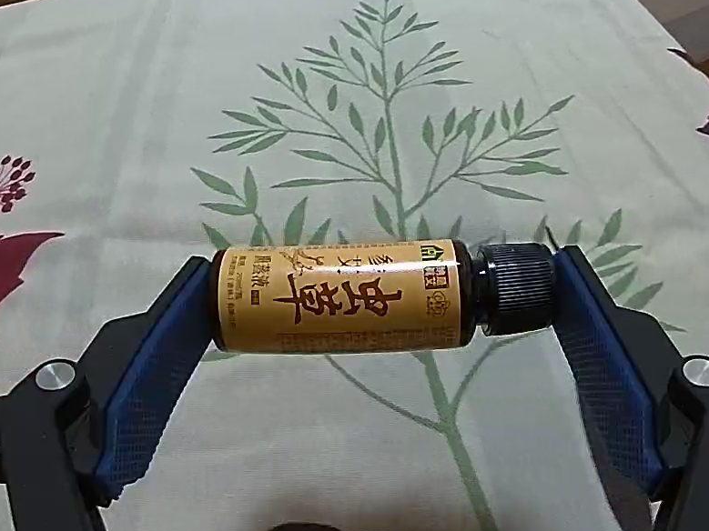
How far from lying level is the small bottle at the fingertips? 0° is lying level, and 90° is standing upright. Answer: 1°.
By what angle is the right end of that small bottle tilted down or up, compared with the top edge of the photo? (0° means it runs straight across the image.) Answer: 4° up.
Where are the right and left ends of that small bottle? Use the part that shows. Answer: column 554, row 282 and column 208, row 305
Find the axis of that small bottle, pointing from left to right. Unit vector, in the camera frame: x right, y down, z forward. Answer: [1.00, -0.06, -0.03]
